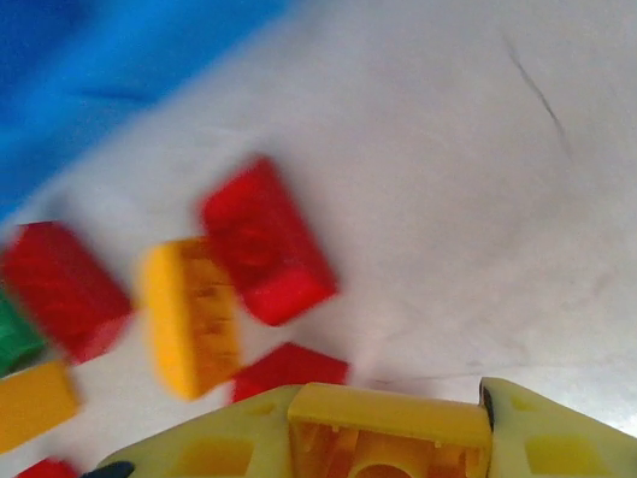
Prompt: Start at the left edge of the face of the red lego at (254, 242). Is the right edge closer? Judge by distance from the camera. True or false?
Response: True

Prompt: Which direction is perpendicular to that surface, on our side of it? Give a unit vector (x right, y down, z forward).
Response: [-0.47, 0.07, -0.88]

